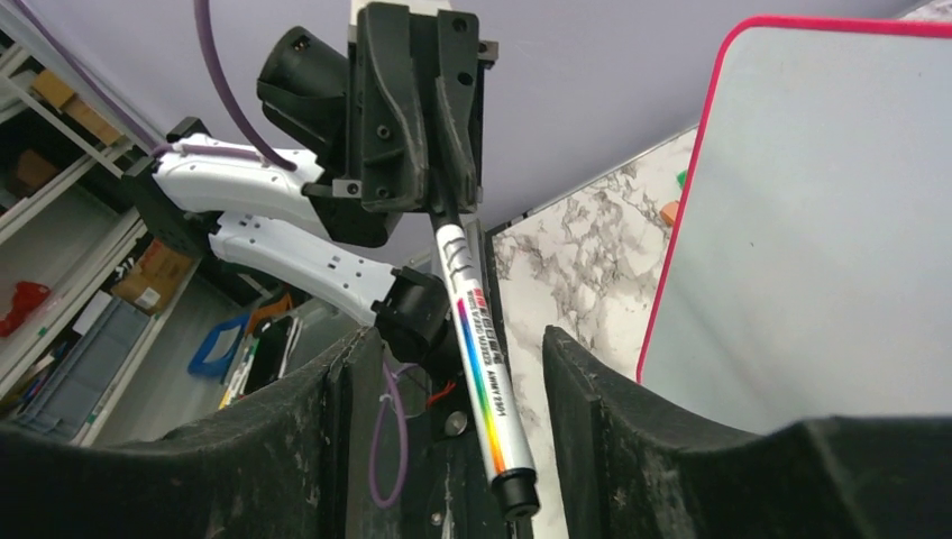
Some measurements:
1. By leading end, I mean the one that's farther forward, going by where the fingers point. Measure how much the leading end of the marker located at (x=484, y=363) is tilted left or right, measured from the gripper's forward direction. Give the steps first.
Ends: upper (x=449, y=223); lower (x=522, y=518)
Axis, lower to upper (right, down, forward): [-0.18, -0.63, 0.75]
Fingers: [0.00, -0.76, 0.65]
Result: 11 deg left.
